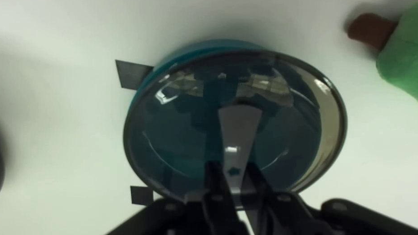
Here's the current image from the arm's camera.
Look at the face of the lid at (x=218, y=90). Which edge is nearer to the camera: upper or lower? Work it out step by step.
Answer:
Normal (right, down, forward): (0.01, 0.45, -0.89)
Result: Upper.
